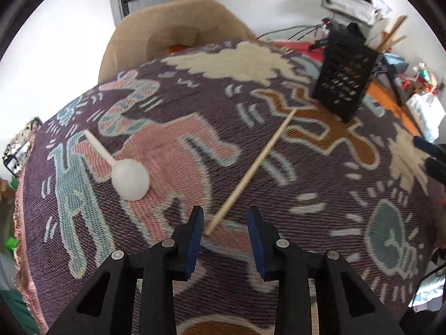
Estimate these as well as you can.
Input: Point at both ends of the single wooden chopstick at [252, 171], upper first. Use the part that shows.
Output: [296, 106] and [204, 235]
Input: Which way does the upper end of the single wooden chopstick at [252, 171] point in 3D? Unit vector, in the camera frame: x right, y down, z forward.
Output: x=0.58, y=-0.69, z=0.44
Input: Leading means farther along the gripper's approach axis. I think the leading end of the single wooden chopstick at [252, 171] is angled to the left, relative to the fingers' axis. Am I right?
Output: No
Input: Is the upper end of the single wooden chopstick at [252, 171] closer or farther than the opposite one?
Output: Farther
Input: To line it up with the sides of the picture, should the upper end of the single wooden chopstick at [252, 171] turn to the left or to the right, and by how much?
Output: Turn it 35° left
